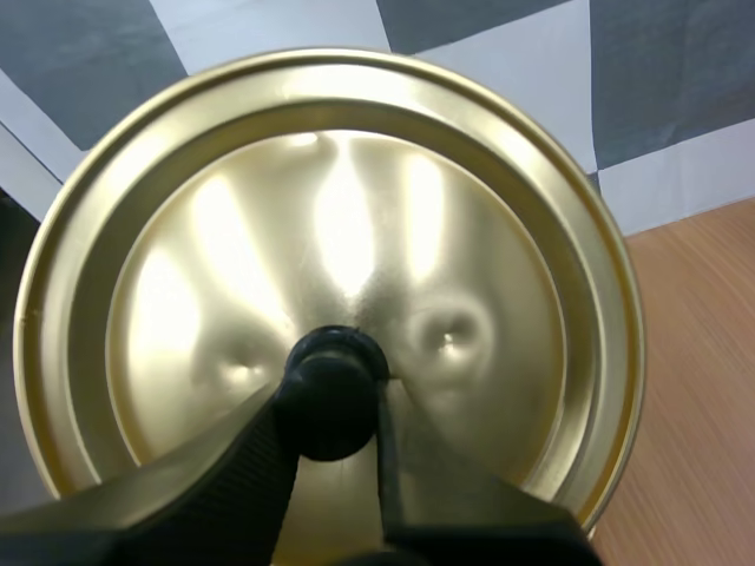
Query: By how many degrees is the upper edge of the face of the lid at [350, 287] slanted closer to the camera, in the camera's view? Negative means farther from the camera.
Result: 2
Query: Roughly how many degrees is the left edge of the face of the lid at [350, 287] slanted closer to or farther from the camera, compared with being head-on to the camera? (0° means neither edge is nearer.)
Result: 5° farther from the camera
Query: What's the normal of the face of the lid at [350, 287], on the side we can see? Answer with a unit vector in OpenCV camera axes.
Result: [-0.02, 0.02, -1.00]
